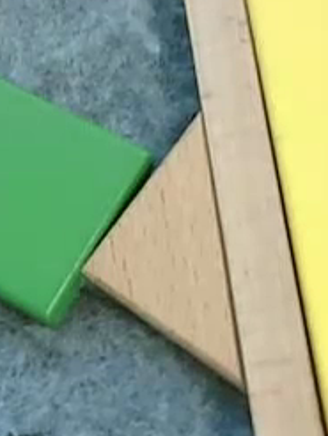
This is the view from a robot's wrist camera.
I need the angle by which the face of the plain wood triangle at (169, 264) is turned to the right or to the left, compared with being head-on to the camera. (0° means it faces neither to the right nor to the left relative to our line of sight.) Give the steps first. Normal (right, down, forward): [-0.06, -0.31, -0.95]
Result: Left by 3°.
